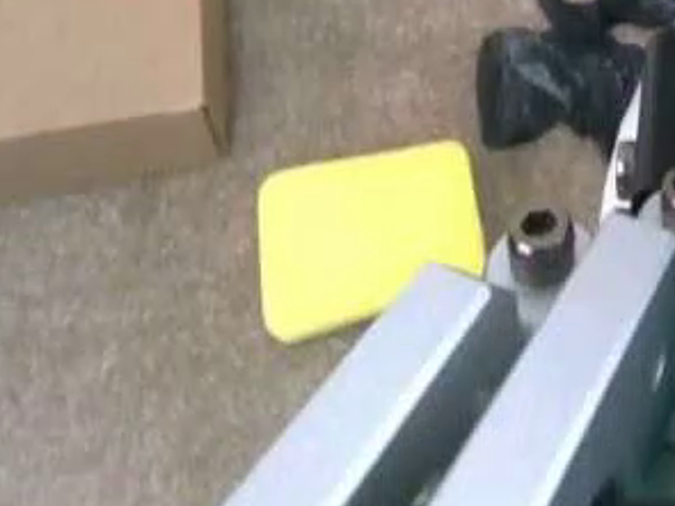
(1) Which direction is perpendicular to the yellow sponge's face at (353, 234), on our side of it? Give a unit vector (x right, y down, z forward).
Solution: [-0.07, -0.21, -0.98]
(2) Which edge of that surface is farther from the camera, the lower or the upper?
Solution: Upper.
